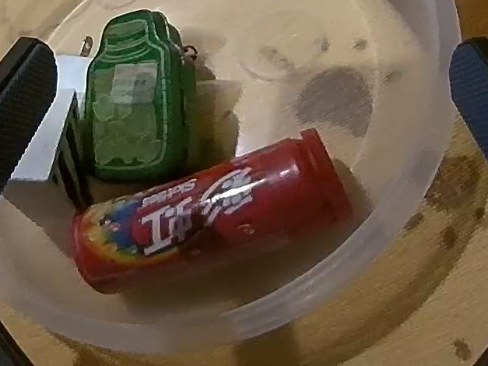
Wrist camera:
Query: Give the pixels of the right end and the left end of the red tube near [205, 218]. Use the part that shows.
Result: [333, 165] and [72, 255]
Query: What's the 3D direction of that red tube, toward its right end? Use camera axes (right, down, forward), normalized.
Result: (0.91, -0.39, -0.14)
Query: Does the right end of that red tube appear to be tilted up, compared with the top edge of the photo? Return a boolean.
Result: True
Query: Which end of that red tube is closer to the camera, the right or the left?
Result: The right end
